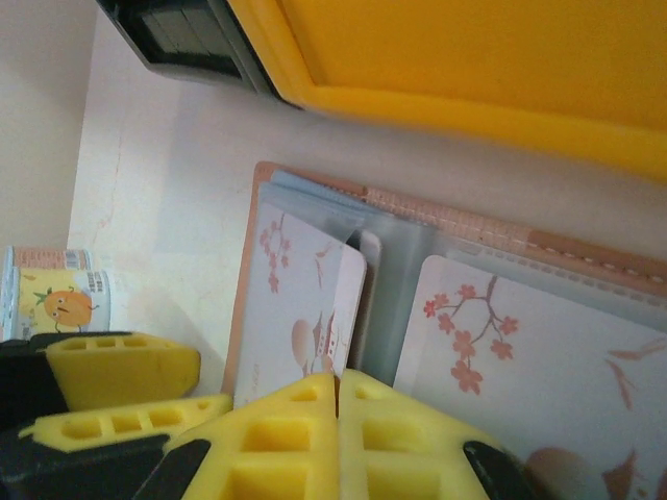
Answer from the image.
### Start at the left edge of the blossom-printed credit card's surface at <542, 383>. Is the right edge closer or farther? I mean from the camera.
Closer.

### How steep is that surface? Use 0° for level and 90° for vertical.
4°.

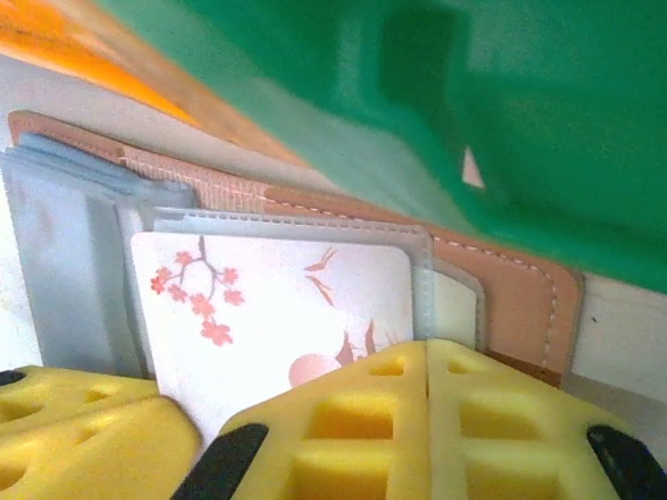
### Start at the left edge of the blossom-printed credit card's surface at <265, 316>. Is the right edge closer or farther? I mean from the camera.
Closer.

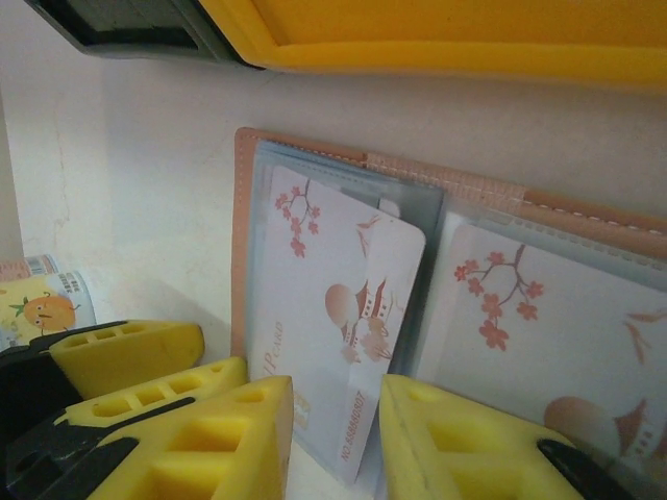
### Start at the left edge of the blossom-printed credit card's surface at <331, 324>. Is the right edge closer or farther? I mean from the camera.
Closer.

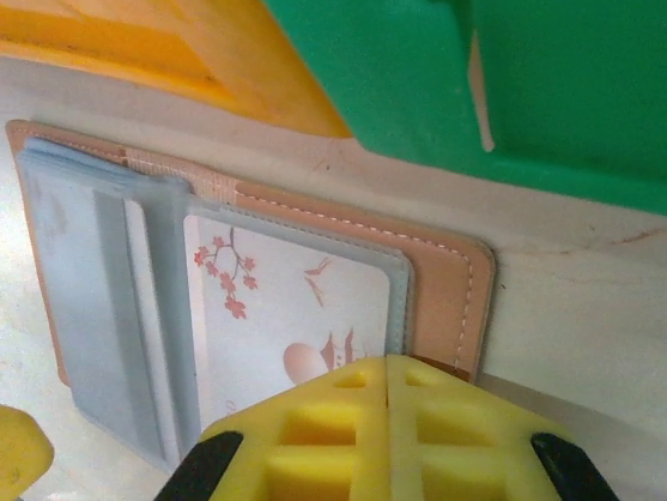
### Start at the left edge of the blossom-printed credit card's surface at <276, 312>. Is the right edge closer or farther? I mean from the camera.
Closer.

